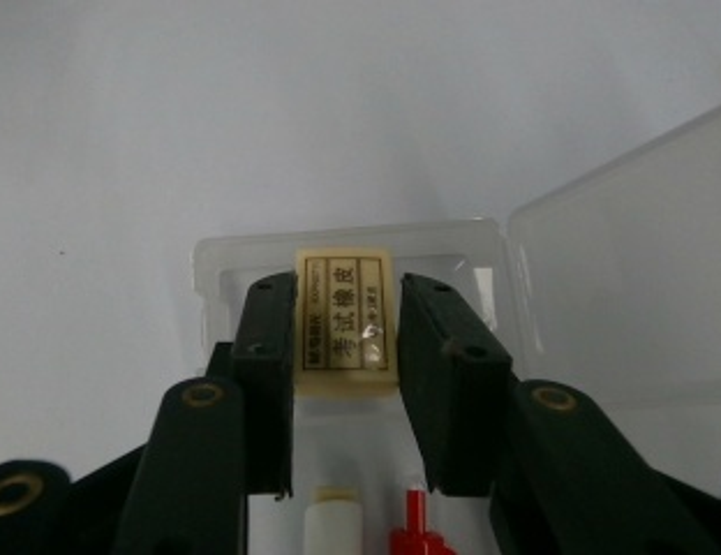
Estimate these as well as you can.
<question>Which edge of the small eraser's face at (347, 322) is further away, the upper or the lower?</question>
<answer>Upper.</answer>
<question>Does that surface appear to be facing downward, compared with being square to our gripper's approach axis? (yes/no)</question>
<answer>No.</answer>
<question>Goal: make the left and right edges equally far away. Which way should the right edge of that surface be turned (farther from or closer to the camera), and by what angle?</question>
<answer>Turn it 2° closer to the camera.</answer>
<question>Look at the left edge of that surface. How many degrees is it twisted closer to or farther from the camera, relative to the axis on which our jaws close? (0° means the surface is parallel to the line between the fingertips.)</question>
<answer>4° farther.</answer>
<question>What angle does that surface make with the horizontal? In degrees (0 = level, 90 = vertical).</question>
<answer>2°.</answer>
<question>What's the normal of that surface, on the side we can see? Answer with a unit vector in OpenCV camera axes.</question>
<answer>x=0.05, y=-0.25, z=-0.97</answer>
